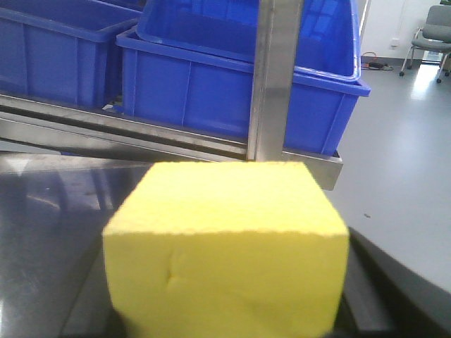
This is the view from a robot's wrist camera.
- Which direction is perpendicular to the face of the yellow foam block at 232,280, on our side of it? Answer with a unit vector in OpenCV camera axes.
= [0.01, 0.42, -0.91]
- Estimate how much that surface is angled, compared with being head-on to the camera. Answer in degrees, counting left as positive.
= -2
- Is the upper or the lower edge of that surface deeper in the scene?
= The lower edge.
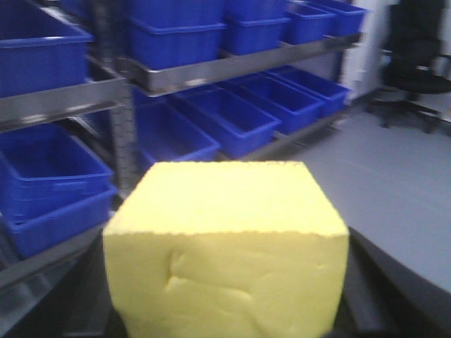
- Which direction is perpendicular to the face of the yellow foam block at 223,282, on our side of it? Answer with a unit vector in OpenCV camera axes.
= [0.02, 0.31, -0.95]
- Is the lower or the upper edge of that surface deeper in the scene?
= The lower edge.
